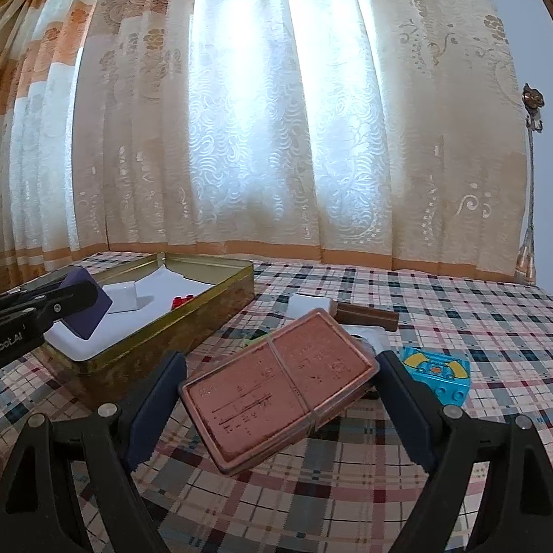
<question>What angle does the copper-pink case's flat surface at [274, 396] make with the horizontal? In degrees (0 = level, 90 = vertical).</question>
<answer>25°</answer>
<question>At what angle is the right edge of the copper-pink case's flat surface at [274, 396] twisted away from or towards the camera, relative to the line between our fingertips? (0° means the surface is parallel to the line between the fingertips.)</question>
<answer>2° towards the camera</answer>
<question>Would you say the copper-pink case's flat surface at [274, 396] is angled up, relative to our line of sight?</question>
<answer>Yes</answer>
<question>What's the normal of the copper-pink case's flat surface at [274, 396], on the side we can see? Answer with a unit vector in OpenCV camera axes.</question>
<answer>[-0.04, -0.73, -0.69]</answer>
